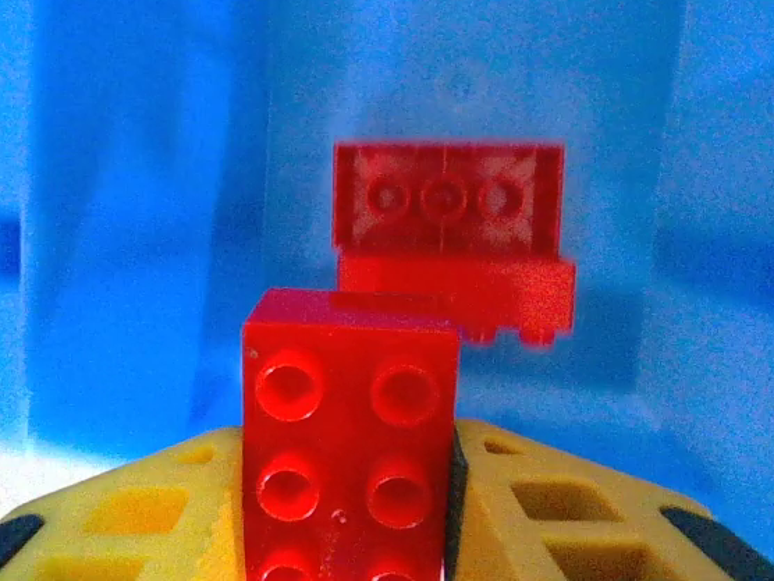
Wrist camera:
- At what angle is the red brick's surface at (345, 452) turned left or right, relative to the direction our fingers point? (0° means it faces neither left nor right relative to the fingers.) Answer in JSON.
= {"direction": "left", "degrees": 1}
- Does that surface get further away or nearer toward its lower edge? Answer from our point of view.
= Further away.
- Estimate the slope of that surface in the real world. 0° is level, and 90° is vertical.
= 9 deg.
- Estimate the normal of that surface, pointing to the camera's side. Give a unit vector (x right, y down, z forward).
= [0.06, 0.15, -0.99]
